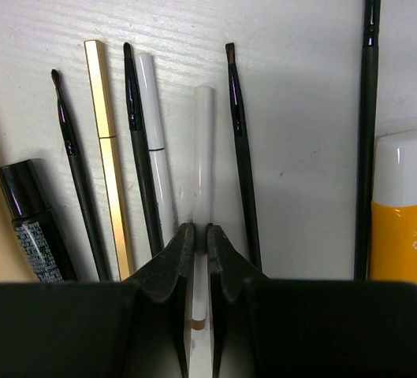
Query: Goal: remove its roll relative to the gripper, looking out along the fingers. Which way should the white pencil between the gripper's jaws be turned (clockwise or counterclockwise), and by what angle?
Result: turn it 2° counterclockwise
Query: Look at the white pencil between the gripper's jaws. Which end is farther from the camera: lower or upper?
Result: lower
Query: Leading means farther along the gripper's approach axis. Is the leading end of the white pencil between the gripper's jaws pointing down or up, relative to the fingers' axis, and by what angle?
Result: 56° up
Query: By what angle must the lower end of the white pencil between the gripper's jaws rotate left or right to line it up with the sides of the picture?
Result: turn it 1° right
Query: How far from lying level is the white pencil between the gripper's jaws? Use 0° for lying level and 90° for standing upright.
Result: 1°
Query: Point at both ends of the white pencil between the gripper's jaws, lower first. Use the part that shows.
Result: <199, 329> and <204, 86>
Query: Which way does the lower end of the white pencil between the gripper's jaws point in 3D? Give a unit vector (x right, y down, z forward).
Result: (-0.03, 0.96, 0.26)
